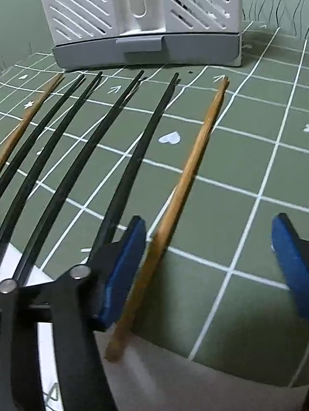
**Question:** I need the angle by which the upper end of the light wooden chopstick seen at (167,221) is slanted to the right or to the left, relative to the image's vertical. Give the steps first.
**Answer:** Ends: upper (228,78); lower (111,361)
Result: 23 degrees right

